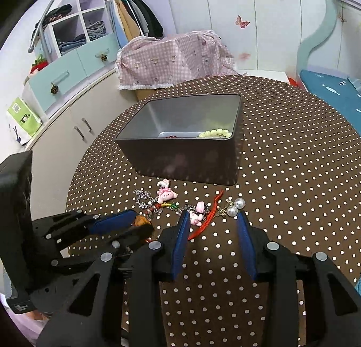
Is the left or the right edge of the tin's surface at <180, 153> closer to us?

Right

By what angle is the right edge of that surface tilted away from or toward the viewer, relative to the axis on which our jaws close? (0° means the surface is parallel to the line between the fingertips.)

13° toward

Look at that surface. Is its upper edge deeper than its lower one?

No

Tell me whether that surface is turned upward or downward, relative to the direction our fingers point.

Down

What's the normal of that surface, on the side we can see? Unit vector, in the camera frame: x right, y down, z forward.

[-0.33, 0.78, -0.53]

